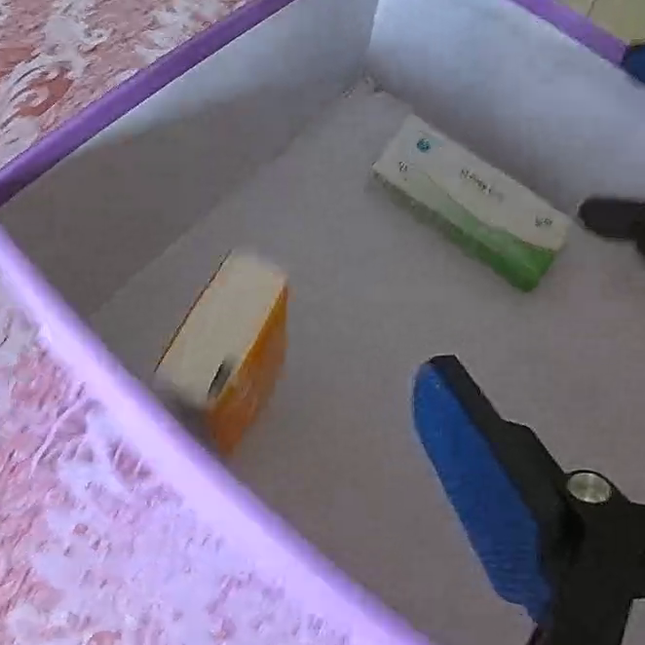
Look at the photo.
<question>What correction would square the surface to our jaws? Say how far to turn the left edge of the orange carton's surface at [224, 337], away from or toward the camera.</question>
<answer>Turn it toward the camera by 2°</answer>
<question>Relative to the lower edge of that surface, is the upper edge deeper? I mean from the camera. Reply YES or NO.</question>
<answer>YES</answer>
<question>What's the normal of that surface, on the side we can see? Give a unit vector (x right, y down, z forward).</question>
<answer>x=0.15, y=-0.41, z=-0.90</answer>
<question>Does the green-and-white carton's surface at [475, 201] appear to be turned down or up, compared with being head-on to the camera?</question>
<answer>Up</answer>
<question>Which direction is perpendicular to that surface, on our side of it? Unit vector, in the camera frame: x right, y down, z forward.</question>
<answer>x=0.13, y=-0.36, z=-0.92</answer>
